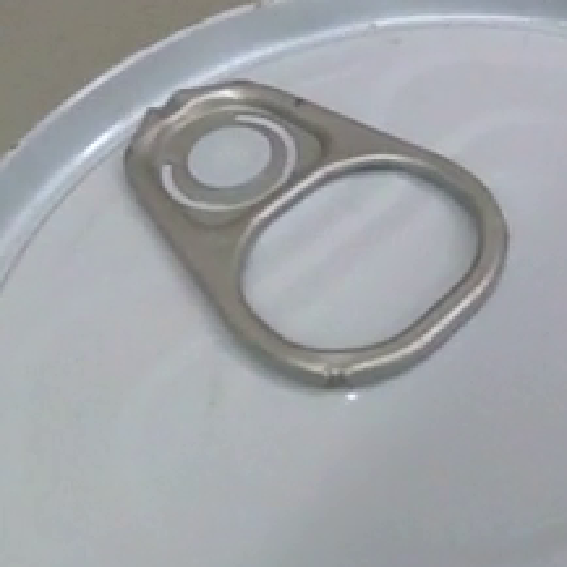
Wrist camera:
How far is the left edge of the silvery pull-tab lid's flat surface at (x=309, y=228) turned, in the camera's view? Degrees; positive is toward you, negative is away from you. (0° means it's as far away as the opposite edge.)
-6
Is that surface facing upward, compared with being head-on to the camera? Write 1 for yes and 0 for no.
1
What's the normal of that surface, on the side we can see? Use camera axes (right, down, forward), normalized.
(-0.11, -0.52, -0.85)
